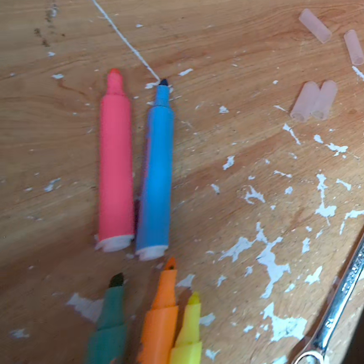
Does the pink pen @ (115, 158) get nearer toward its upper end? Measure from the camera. no
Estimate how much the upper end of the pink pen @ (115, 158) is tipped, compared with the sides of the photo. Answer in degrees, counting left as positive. 0
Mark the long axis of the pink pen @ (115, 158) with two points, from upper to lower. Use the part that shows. (115, 69) and (115, 251)
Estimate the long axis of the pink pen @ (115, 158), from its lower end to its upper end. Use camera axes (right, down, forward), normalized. [-0.11, -0.94, 0.32]
